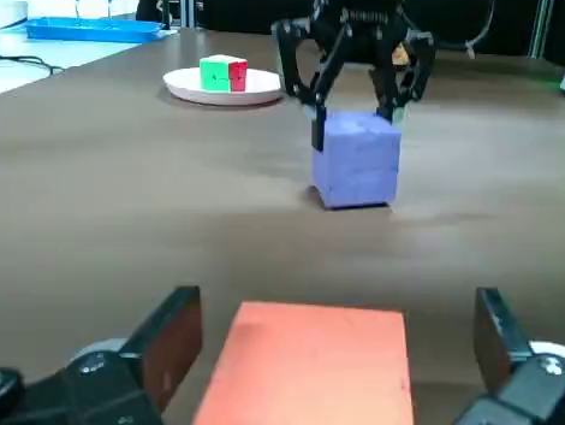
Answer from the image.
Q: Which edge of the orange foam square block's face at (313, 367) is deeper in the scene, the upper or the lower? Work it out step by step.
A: Normal (right, down, forward): [0.01, -0.90, -0.44]
Result: Upper
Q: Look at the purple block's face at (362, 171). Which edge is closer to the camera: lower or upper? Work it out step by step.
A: Normal (right, down, forward): [0.16, 0.48, -0.86]
Result: Upper
